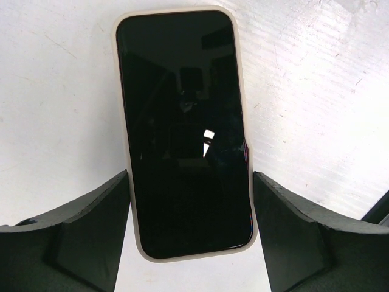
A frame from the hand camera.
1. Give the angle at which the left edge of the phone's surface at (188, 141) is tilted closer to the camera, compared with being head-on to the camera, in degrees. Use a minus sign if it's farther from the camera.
2
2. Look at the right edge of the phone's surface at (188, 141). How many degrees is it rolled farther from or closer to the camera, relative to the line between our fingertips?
Farther by 4 degrees
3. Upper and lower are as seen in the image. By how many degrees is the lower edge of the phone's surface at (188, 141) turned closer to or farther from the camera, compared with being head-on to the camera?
Farther by 3 degrees
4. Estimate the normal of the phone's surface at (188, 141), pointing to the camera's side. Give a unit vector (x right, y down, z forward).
[0.06, 0.08, -1.00]
